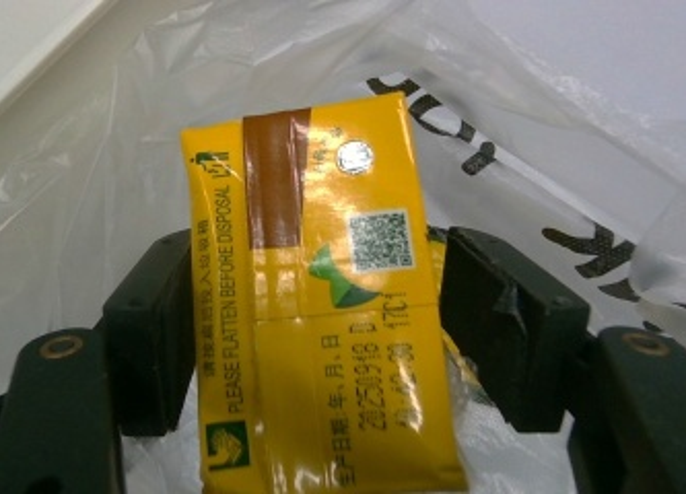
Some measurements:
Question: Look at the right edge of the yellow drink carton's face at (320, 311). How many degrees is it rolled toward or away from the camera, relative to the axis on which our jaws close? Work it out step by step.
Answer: Normal (right, down, forward): x=0.00, y=-0.20, z=-0.98
Line between the fingertips: x=0.99, y=0.01, z=0.10
Result: Toward by 6 degrees.

